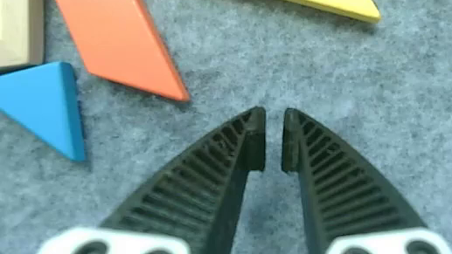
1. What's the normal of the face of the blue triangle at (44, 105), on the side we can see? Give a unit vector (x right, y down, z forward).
(-0.18, 0.05, -0.98)
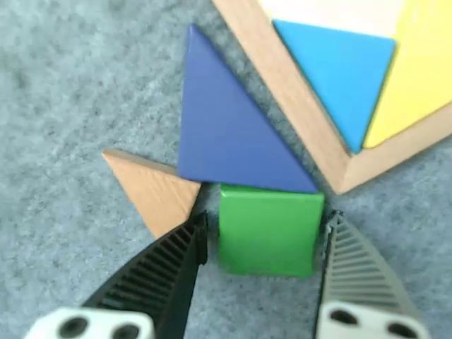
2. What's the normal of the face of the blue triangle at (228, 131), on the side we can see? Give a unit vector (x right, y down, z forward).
(-0.05, 0.35, -0.93)
